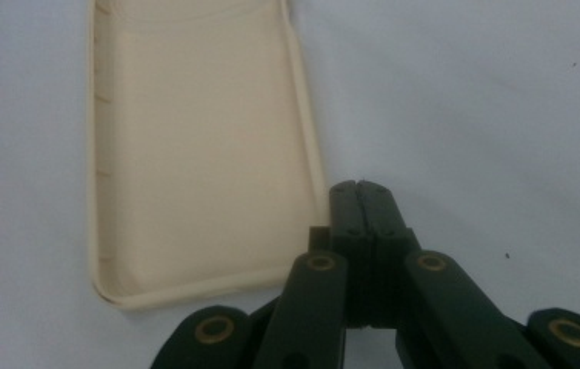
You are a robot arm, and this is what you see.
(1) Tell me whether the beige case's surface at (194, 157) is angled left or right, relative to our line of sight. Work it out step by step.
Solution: Normal (right, down, forward): (-0.17, -0.26, -0.95)
Result: left
